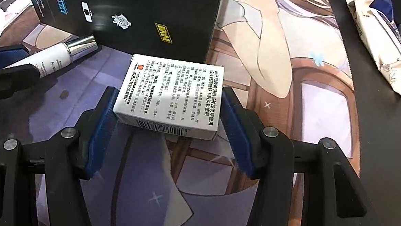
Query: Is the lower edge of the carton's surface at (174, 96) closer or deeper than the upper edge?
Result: closer
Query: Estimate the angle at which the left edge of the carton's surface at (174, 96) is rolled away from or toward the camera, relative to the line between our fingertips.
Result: 2° away from the camera
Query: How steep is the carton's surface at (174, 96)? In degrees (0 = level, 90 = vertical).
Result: 4°
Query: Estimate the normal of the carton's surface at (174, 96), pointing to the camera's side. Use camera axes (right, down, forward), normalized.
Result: (0.09, -0.38, -0.92)
